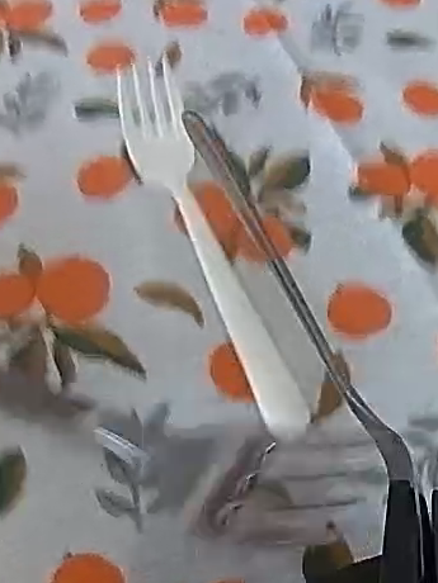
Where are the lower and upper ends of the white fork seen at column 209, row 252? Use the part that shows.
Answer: column 298, row 434 and column 127, row 68
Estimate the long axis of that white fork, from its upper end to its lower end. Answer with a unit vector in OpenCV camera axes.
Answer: x=0.36, y=0.75, z=-0.55
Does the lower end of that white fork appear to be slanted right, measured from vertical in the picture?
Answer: Yes
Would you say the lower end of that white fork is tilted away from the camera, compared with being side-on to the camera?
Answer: No
